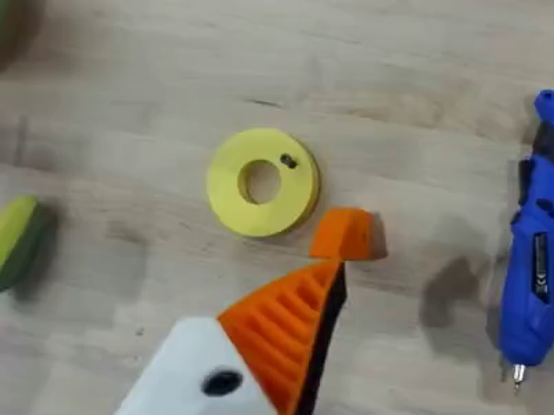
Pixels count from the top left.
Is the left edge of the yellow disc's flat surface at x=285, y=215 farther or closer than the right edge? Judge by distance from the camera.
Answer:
Farther
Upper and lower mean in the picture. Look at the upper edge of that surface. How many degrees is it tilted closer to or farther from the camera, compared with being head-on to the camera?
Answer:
Farther by 7°
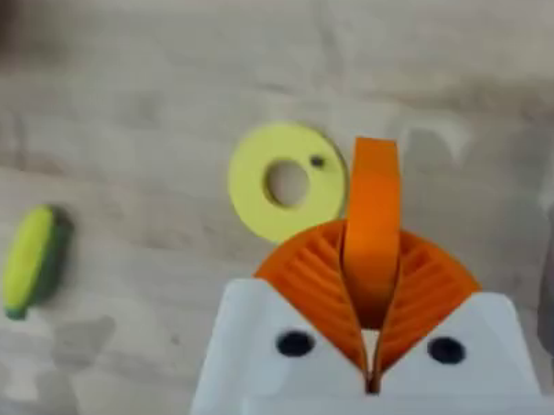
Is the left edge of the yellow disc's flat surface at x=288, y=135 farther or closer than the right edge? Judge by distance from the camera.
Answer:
Farther
